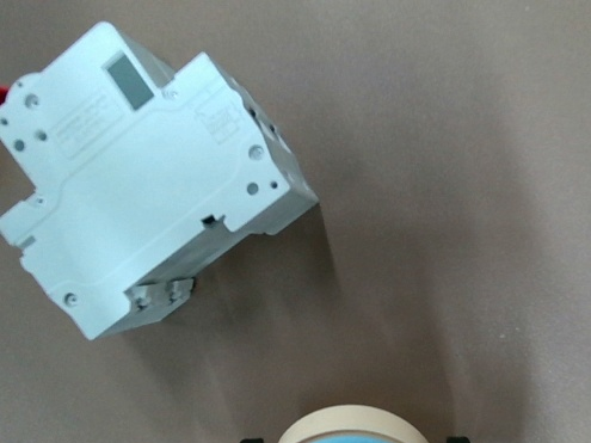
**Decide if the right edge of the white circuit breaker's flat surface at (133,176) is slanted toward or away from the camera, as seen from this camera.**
Toward the camera

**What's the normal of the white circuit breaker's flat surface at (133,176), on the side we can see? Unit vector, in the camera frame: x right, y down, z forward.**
[-0.26, -0.06, -0.96]

